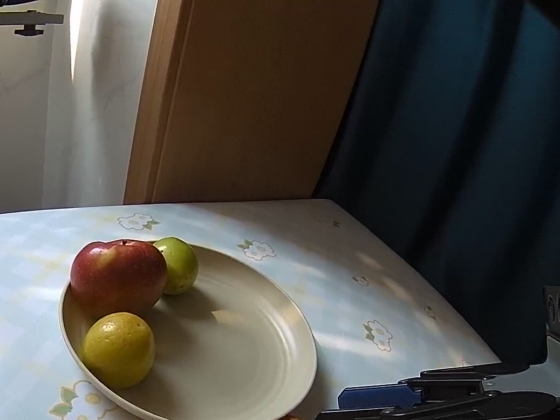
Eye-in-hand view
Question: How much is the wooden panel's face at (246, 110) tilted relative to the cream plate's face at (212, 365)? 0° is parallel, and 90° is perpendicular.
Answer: 89°

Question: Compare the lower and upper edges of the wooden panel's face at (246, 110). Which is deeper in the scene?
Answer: The lower edge

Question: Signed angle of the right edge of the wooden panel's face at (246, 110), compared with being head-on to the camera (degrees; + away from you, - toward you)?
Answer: 37

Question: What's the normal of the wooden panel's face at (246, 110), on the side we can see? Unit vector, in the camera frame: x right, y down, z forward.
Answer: (0.61, 0.50, -0.62)

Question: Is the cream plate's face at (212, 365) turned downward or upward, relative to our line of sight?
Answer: Upward

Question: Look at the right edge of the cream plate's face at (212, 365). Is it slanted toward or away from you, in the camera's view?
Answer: Away from me

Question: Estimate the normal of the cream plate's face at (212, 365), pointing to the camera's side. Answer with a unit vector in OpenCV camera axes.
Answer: (0.35, -0.86, -0.38)

